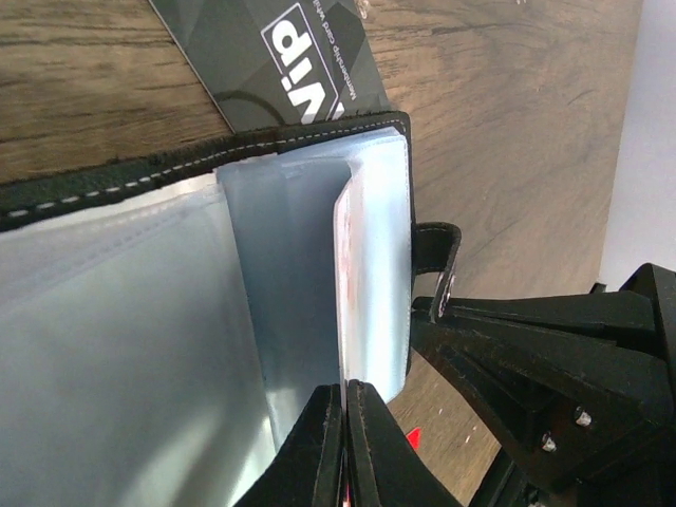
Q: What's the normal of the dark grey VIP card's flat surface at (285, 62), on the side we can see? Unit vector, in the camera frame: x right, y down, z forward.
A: [0.75, 0.18, -0.64]
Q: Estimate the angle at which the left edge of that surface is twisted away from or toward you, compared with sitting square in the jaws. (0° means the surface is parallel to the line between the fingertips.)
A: 49 degrees toward
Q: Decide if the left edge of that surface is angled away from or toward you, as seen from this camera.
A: toward
